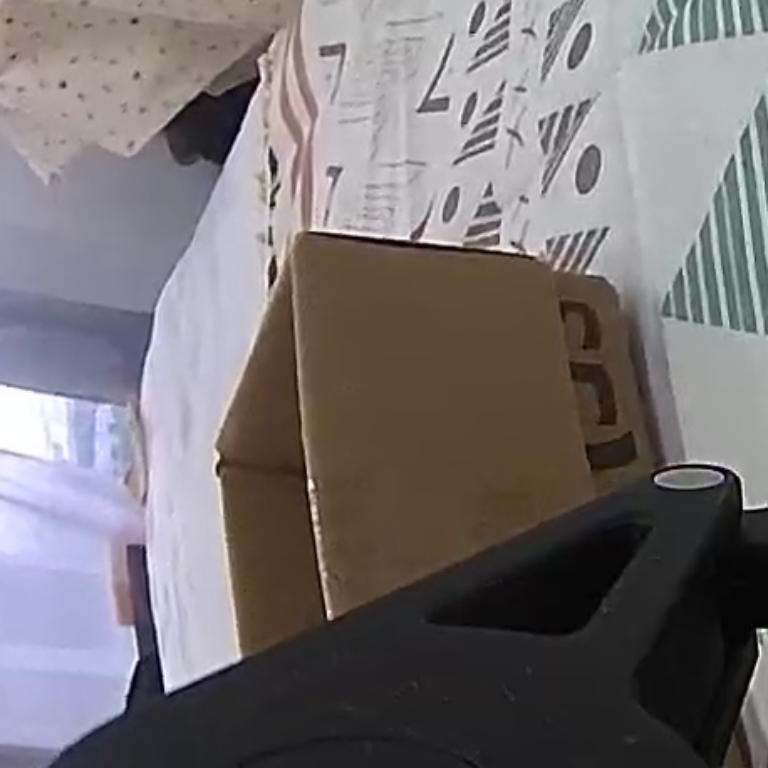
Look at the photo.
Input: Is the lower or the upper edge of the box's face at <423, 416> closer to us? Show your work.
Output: Normal (right, down, forward): [0.19, -0.44, -0.88]
Result: The lower edge.
